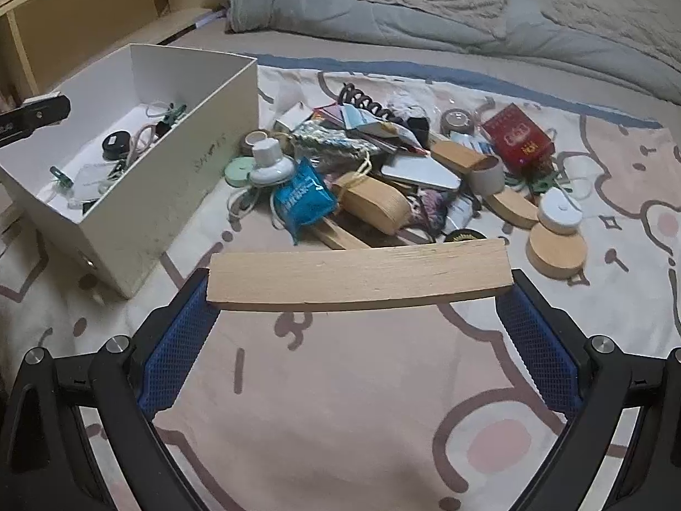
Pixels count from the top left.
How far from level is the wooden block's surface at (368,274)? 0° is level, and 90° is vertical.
16 degrees

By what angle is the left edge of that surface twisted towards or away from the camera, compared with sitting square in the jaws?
away by 1 degree

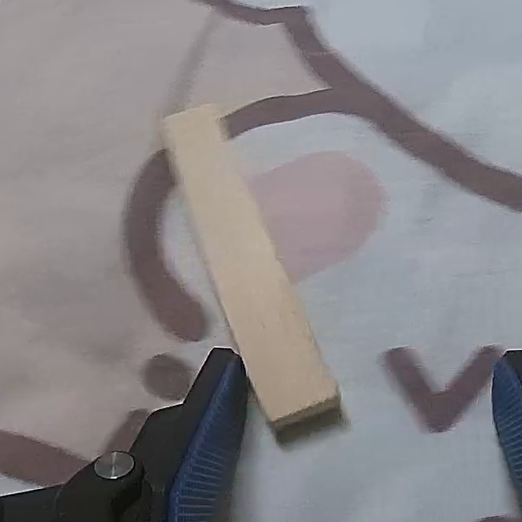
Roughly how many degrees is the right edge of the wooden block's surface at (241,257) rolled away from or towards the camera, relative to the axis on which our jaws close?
0 degrees

